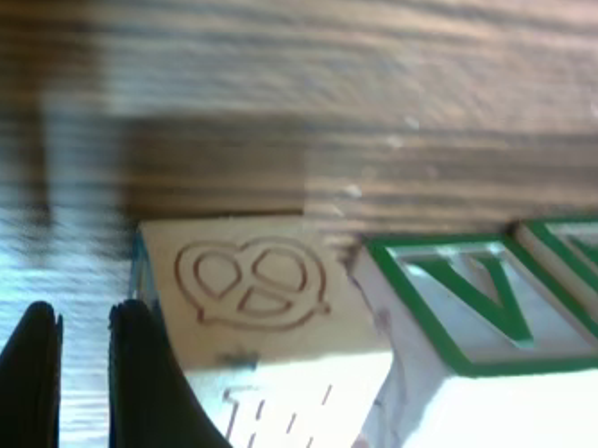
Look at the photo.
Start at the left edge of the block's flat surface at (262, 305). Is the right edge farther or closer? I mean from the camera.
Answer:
Farther
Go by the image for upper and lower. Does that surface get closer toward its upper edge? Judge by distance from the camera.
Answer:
No
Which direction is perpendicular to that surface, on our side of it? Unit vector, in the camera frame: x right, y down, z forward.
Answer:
[0.25, -0.70, -0.67]
